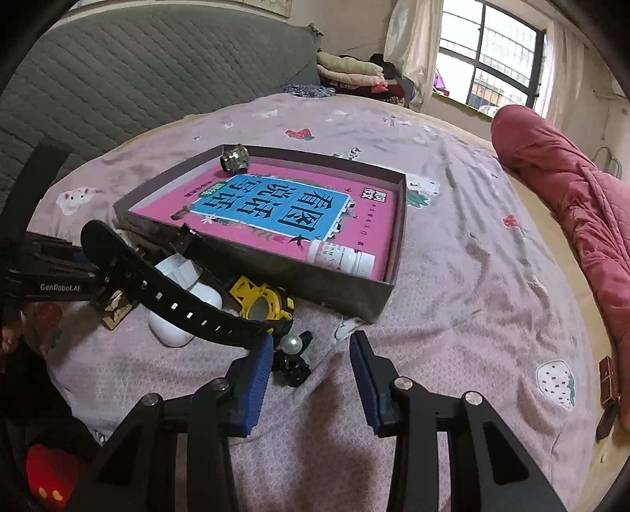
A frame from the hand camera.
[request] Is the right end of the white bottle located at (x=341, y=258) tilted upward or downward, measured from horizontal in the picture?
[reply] down
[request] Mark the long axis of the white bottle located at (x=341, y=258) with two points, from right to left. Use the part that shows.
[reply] (x=373, y=268) and (x=308, y=249)
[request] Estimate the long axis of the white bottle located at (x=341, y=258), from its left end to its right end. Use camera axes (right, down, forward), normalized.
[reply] [0.95, 0.27, -0.13]
